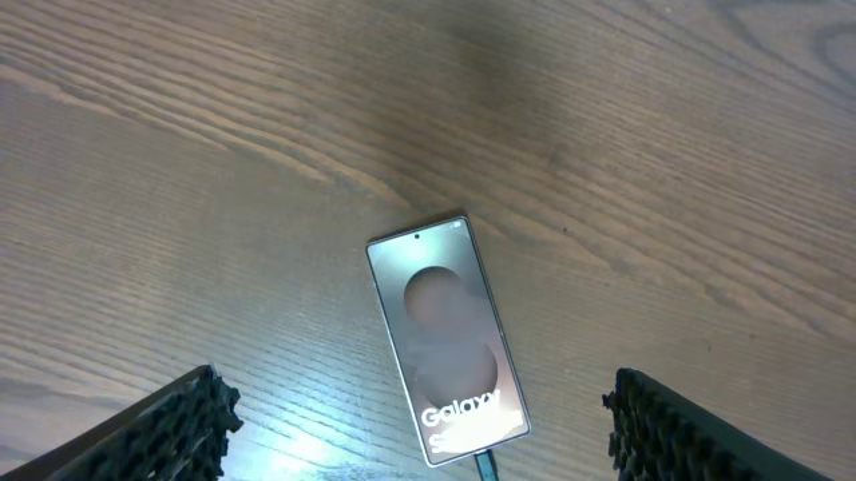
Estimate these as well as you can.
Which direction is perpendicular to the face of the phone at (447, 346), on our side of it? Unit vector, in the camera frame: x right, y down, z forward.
[0.06, -0.09, -0.99]
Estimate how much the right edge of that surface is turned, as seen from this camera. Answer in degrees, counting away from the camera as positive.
6
